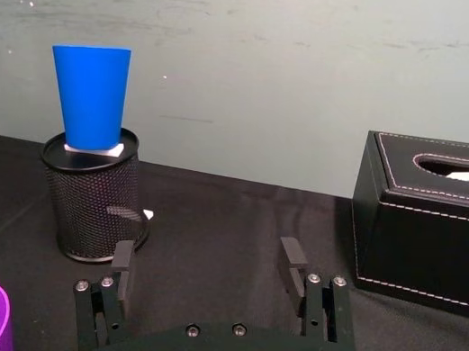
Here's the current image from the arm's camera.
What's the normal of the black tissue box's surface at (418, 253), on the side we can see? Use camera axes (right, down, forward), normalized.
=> [-0.26, 0.46, -0.85]
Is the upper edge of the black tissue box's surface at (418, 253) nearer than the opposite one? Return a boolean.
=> True
